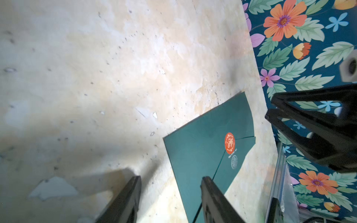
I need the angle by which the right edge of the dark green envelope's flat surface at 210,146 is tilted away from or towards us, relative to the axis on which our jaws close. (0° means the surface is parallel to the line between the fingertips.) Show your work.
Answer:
Normal (right, down, forward): x=0.69, y=-0.12, z=-0.71
Line between the fingertips: x=1.00, y=0.00, z=0.04
Result: 41 deg away
